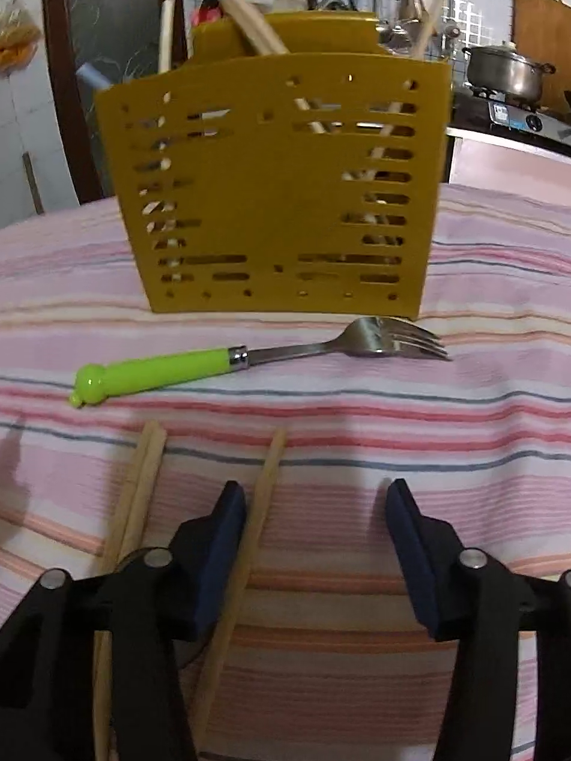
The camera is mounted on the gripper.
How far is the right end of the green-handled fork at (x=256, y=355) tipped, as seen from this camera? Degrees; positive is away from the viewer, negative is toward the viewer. 2
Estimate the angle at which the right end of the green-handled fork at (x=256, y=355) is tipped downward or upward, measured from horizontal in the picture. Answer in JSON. {"direction": "up", "degrees": 9}
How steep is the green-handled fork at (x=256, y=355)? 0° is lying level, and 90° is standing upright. 3°
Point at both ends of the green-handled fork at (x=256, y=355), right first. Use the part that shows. (x=447, y=329) and (x=67, y=390)
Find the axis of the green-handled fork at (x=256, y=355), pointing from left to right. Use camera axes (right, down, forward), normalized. x=0.98, y=-0.16, z=0.10
